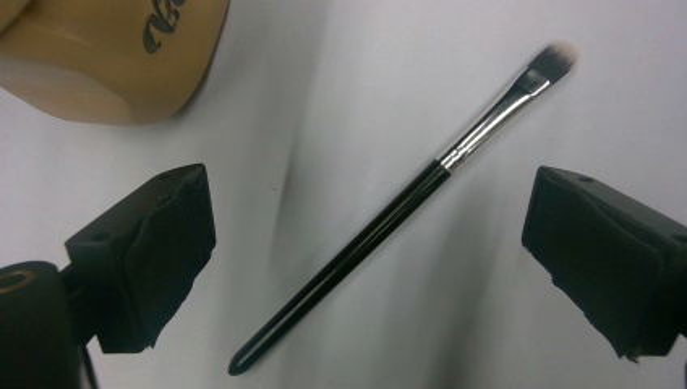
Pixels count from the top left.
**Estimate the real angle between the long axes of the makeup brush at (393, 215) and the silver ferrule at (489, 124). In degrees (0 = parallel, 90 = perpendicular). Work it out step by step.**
Ends: left (229, 373); right (569, 45)
Axis, right to left (right, down, forward): (-0.70, 0.70, 0.13)
Other ends: right (540, 75); left (444, 167)
Other axis, left to right: (0.70, -0.70, -0.16)
Result: 2°

